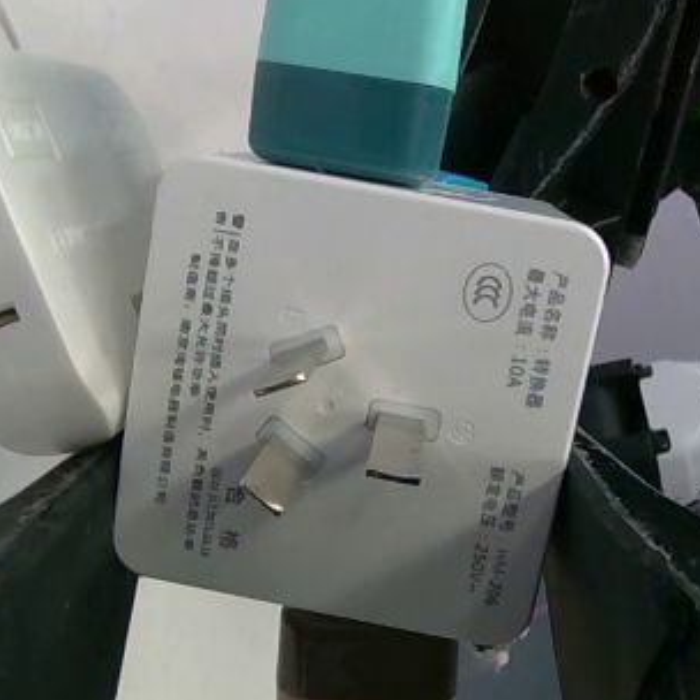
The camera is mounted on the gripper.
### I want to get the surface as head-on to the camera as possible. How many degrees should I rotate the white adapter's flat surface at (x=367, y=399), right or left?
turn it right by 5 deg

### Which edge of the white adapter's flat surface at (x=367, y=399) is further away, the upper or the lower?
lower

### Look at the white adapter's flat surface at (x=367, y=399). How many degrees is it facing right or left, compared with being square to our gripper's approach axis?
left by 5 deg

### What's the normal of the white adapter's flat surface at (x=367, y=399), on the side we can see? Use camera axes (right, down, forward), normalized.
(-0.10, 0.17, -0.98)

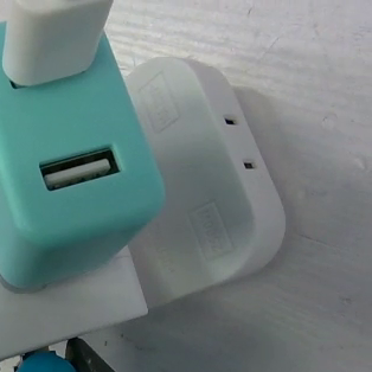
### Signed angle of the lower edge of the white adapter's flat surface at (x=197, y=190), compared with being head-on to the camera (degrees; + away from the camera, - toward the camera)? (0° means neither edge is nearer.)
1

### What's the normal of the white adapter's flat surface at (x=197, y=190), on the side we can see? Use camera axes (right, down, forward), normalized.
(-0.44, 0.02, -0.90)

